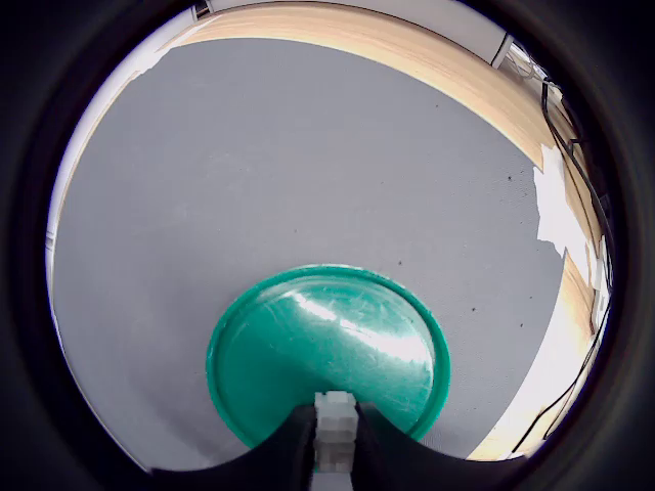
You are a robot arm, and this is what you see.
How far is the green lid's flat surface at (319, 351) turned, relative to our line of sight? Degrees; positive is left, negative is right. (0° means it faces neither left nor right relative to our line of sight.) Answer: 2
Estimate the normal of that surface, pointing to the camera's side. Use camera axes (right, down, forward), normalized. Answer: [-0.01, -0.17, -0.98]
